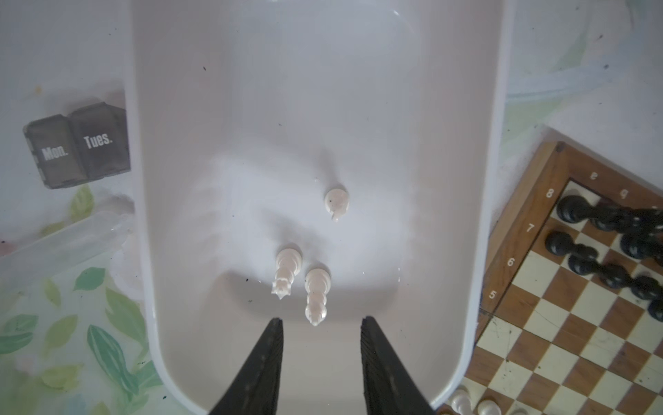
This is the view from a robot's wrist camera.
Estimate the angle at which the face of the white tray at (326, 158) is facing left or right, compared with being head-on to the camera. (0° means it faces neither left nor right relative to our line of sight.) Right by 1°
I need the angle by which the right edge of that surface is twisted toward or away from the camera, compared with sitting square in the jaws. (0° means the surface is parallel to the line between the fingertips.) Toward the camera by 1°
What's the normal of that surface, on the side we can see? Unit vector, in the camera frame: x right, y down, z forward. (0.03, 0.19, -0.98)
